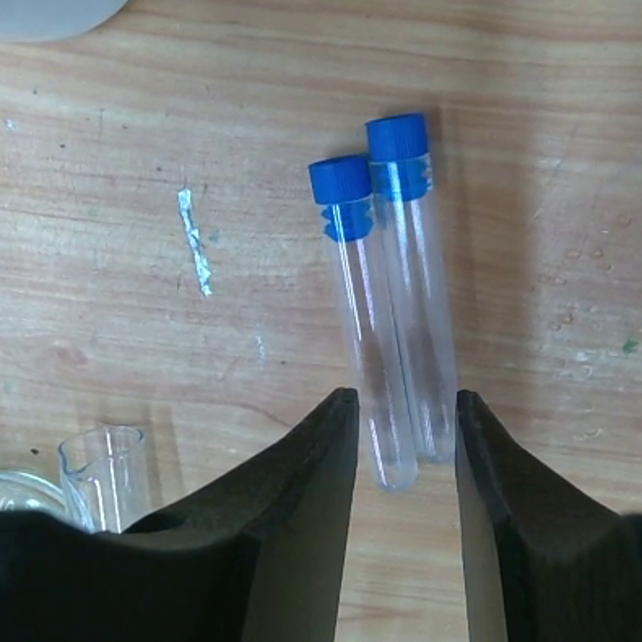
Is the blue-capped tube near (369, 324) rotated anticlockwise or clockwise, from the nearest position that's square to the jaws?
Anticlockwise.
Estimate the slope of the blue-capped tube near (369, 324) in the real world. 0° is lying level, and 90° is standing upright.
3°.
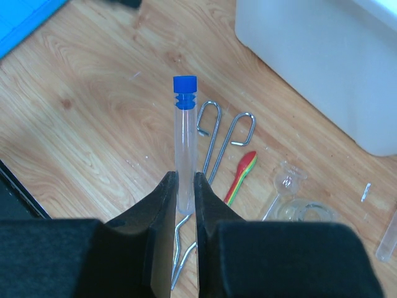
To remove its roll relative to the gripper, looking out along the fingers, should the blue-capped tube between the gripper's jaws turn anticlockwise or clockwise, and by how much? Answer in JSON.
{"turn": "anticlockwise", "degrees": 1}
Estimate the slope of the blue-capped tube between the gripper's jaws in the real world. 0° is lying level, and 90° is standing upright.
32°.
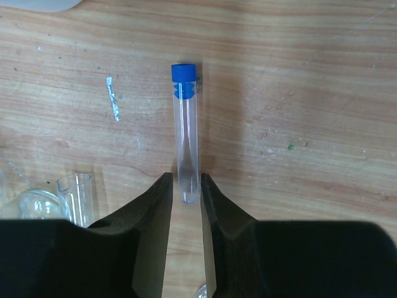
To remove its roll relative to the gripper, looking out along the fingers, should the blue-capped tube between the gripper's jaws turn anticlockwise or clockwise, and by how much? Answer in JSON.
{"turn": "clockwise", "degrees": 2}
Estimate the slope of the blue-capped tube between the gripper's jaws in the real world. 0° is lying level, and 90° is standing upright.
4°.
